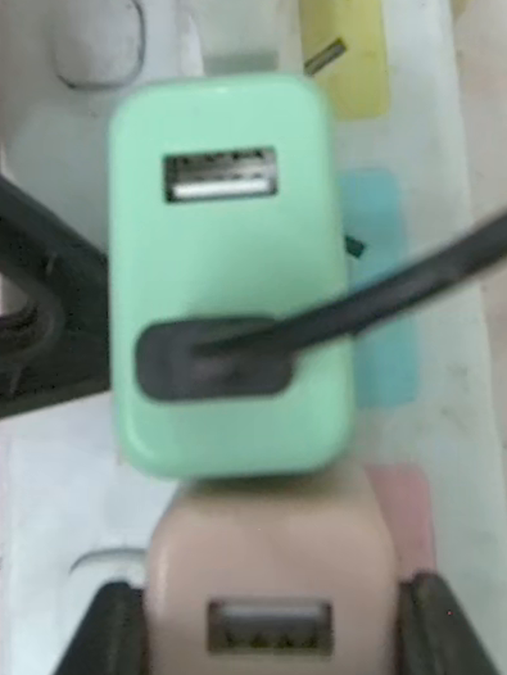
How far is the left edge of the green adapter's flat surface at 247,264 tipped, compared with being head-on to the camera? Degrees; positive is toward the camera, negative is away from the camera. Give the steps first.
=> Normal (right, down, forward): x=-0.10, y=-0.10, z=-0.99
Result: -6
